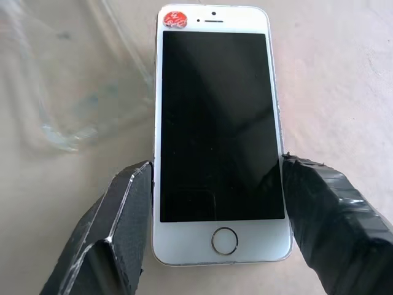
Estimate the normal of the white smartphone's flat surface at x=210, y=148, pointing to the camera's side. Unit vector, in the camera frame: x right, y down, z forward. [0.06, -0.25, -0.96]
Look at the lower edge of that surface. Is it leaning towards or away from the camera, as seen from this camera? towards
